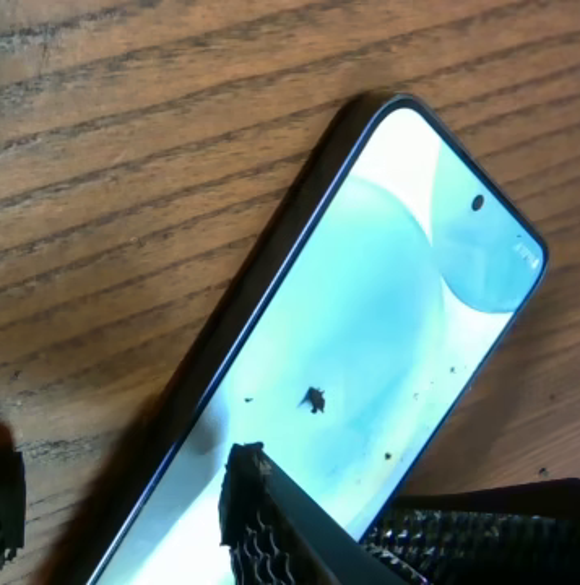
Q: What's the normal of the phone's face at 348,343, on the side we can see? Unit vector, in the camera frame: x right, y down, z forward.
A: (0.60, 0.32, -0.73)
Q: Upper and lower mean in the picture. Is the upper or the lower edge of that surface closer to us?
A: The upper edge.
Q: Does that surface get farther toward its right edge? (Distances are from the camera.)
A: Yes.
